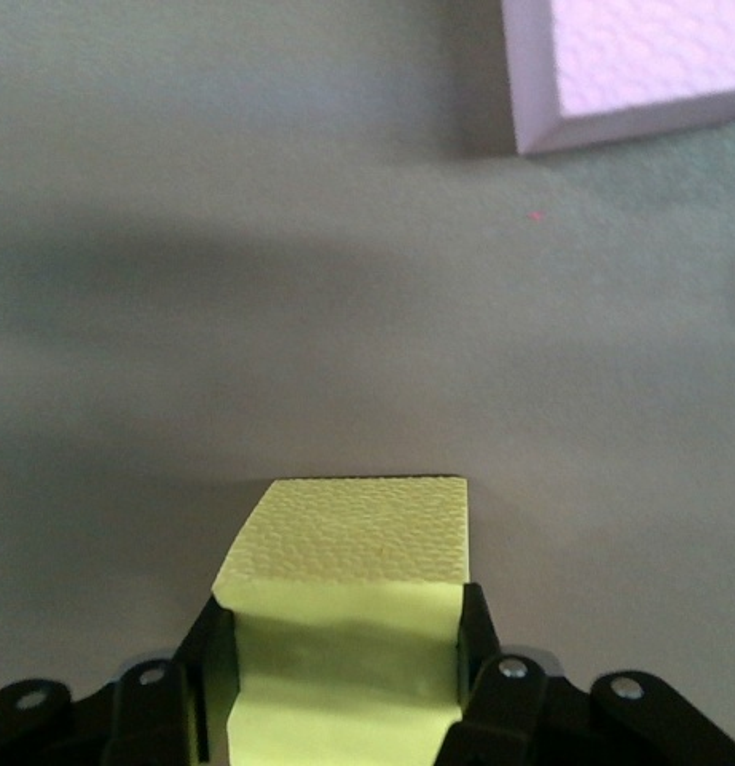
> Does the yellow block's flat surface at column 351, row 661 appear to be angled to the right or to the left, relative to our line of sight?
left
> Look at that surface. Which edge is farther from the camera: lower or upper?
lower
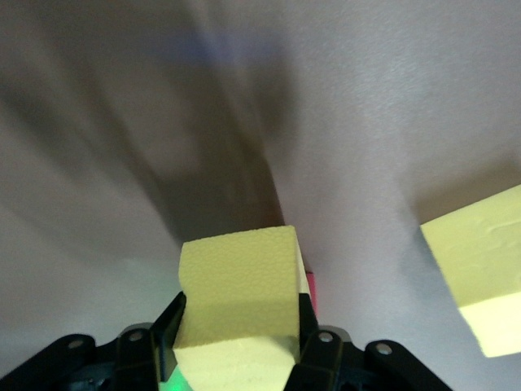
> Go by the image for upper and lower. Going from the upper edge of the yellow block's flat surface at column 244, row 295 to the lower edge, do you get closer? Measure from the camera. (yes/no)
yes
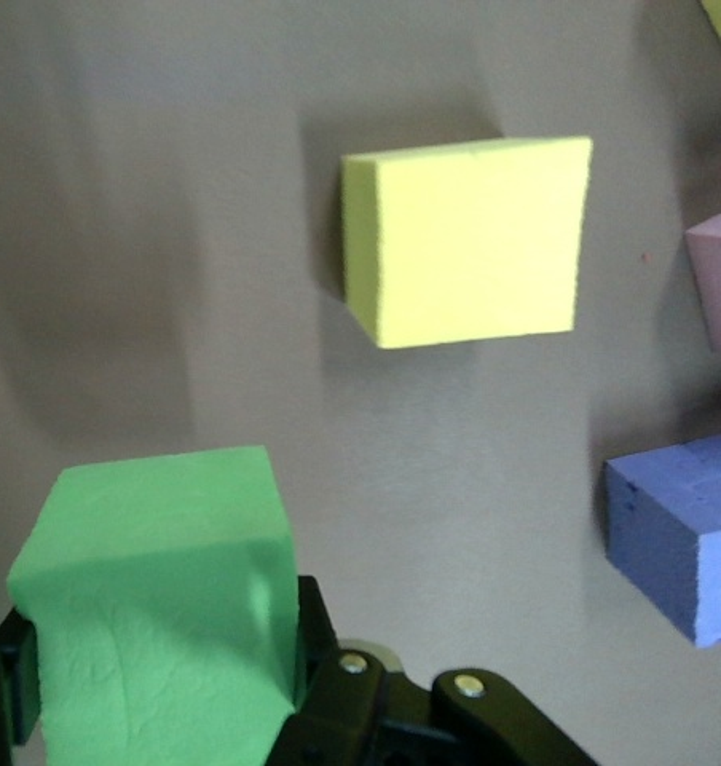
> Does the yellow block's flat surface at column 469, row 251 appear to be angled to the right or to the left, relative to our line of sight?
right
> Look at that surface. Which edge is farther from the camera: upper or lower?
lower
